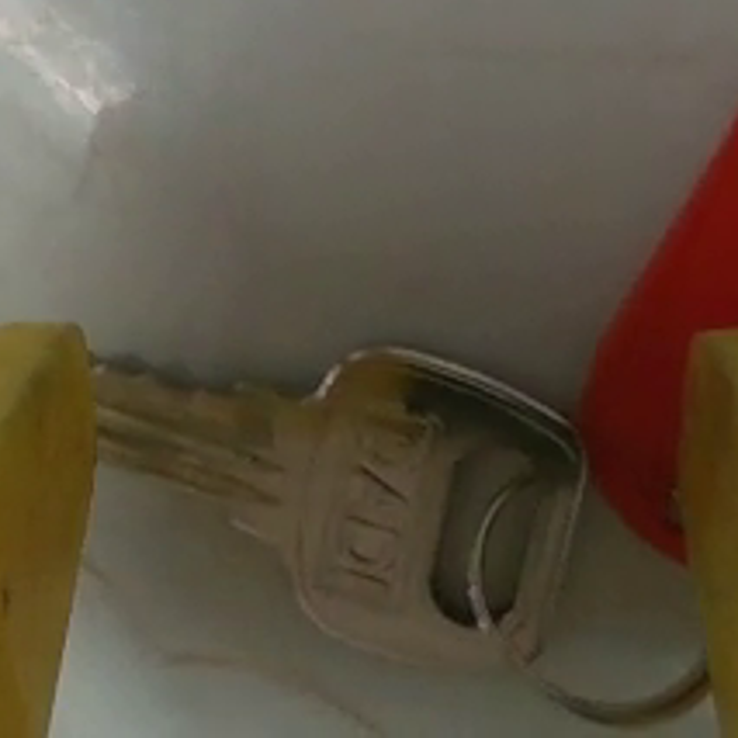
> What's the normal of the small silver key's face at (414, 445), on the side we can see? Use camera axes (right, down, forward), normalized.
(-0.17, 0.35, -0.92)
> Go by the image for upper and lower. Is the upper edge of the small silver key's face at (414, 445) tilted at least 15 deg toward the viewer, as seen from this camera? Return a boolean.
true
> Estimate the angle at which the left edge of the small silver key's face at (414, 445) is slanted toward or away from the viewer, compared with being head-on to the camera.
away by 9 deg
